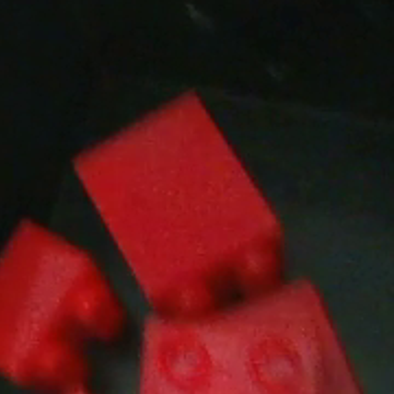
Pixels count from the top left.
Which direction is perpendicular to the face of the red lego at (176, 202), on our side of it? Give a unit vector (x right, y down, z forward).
x=-0.14, y=-0.38, z=-0.91
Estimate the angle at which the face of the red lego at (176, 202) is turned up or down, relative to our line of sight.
up by 22 degrees
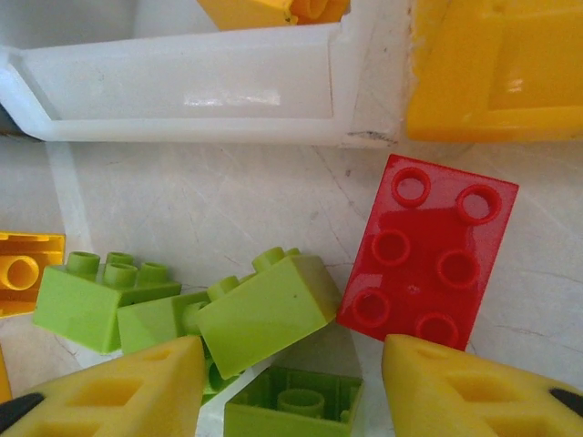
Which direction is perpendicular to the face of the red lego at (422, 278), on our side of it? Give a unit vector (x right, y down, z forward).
x=-0.33, y=-0.10, z=-0.94
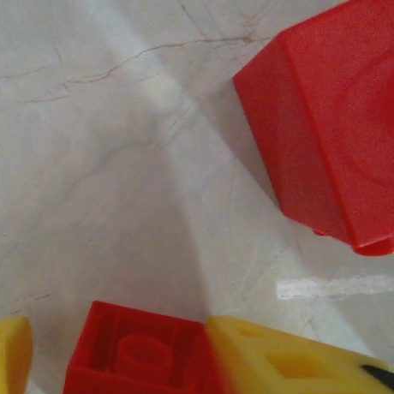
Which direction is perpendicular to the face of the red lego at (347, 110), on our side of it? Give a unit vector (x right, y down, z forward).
x=0.05, y=0.14, z=-0.99
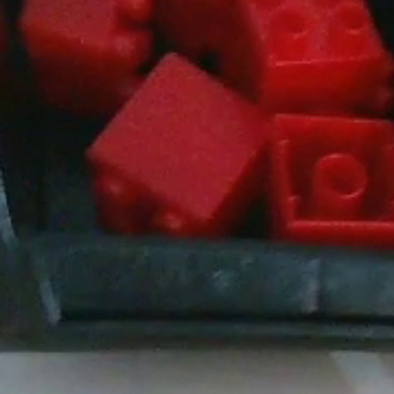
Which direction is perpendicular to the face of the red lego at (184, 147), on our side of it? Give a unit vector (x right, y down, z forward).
x=-0.01, y=-0.48, z=-0.88
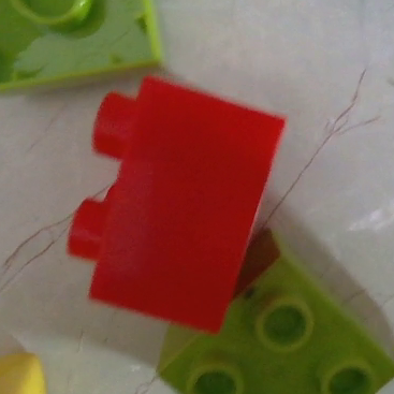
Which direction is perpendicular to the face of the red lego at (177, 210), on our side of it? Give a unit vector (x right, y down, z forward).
x=-0.05, y=0.16, z=-0.99
